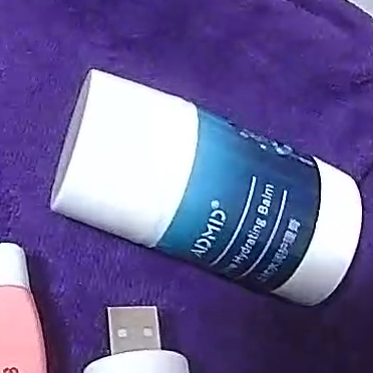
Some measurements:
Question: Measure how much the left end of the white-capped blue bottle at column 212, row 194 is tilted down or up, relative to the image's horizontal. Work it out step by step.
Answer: Ends: left column 65, row 139; right column 353, row 258
Result: 22 degrees up

